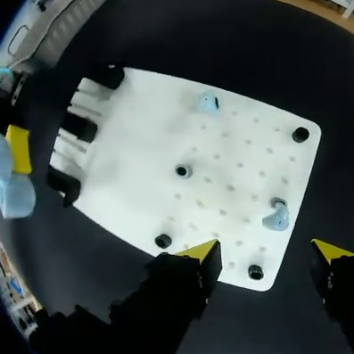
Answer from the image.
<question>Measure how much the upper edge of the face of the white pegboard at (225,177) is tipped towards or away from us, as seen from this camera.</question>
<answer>Away by 4°</answer>
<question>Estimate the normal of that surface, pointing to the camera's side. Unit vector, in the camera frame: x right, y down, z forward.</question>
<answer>x=-0.31, y=-0.07, z=-0.95</answer>
